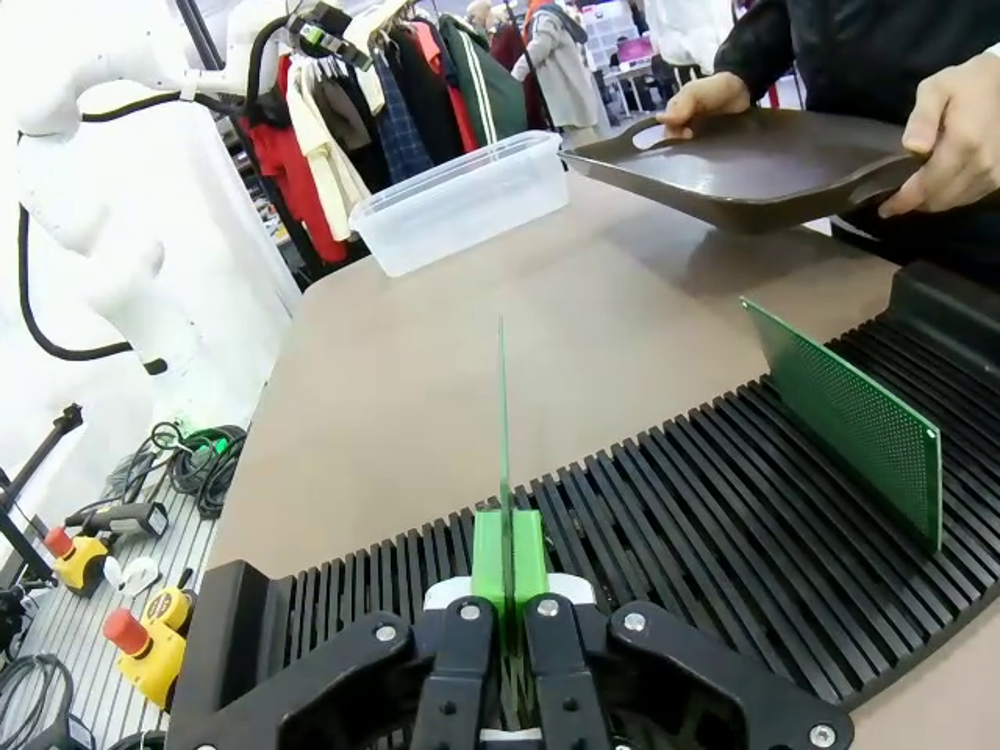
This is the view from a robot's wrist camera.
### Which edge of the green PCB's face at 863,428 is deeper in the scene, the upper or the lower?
lower

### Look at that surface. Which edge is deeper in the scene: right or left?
left

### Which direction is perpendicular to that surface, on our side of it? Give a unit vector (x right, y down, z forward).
(-0.80, 0.58, 0.12)

